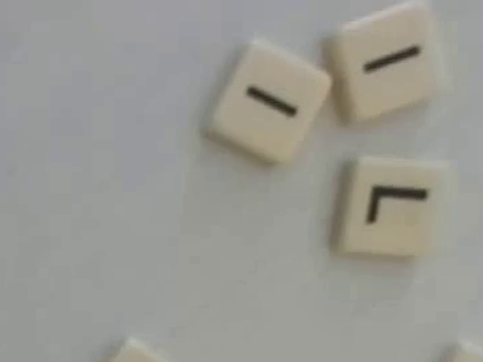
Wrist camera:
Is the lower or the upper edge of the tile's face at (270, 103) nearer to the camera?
Lower.

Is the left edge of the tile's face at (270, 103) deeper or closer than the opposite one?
Closer.

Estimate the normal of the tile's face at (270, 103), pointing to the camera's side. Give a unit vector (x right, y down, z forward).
(0.36, -0.08, -0.93)

